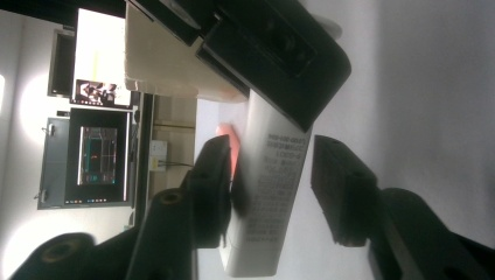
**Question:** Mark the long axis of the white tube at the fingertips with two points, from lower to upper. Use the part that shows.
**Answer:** <250, 279> and <280, 95>

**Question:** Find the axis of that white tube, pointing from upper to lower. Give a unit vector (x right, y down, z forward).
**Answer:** x=-0.13, y=0.96, z=0.23

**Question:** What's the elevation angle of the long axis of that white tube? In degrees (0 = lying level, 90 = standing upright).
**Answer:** 0°.

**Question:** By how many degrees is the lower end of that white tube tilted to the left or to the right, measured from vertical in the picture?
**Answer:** 9° left.

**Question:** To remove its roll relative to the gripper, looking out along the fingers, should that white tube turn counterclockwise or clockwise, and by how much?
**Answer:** Turn it 8° CCW.

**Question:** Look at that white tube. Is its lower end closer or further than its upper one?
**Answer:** Further.

